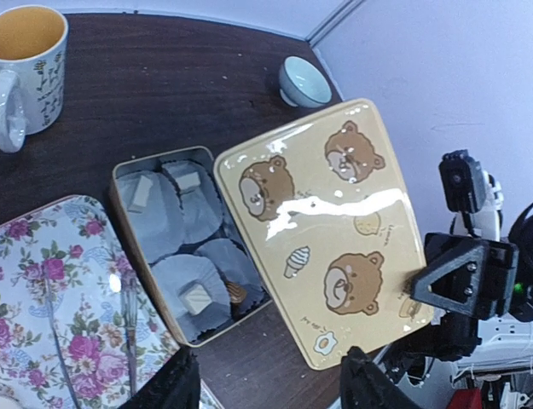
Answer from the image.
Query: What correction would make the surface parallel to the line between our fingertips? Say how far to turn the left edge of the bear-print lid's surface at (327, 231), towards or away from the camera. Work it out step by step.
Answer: Normal (right, down, forward): [0.03, 0.17, -0.98]
Line between the fingertips: [1.00, 0.00, -0.01]
Result: turn it 3 degrees away from the camera
